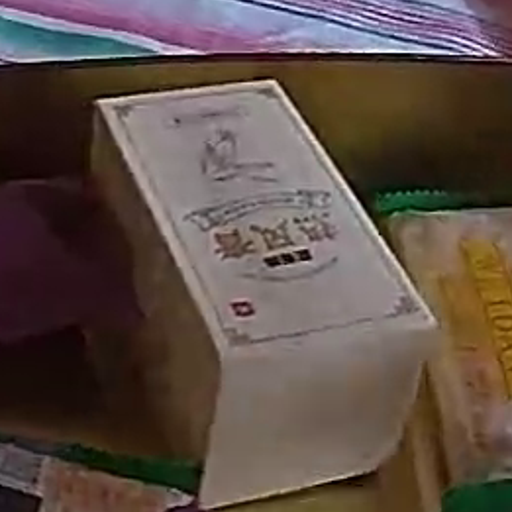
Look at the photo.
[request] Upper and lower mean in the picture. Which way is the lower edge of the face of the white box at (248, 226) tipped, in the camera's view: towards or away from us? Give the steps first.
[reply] Normal (right, down, forward): [0.12, -0.74, -0.66]
Result: Towards.
